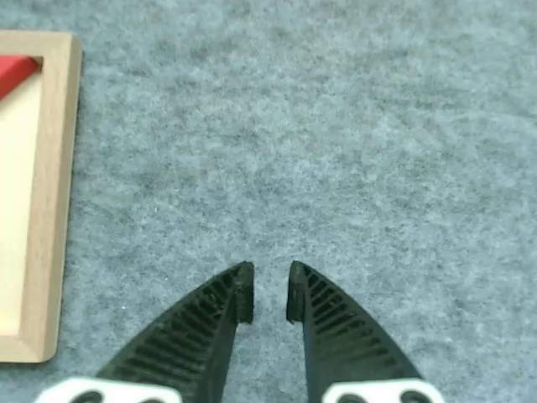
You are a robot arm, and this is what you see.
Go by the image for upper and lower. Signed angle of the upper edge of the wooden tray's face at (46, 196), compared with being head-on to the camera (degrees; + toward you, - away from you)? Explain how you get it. Normal (right, down, forward): (-0.02, -0.09, -1.00)
Result: -7
